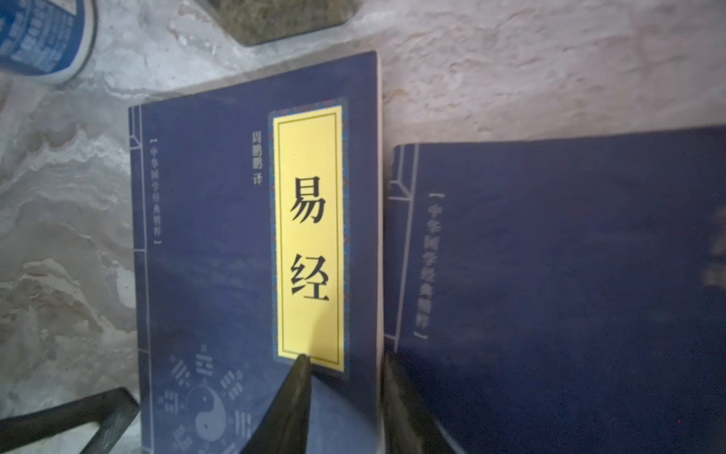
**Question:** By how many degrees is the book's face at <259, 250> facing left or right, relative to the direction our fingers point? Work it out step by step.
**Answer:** Normal (right, down, forward): [-0.31, 0.03, -0.95]
Fingers: [-0.04, -0.45, 0.89]
Result: left by 23°

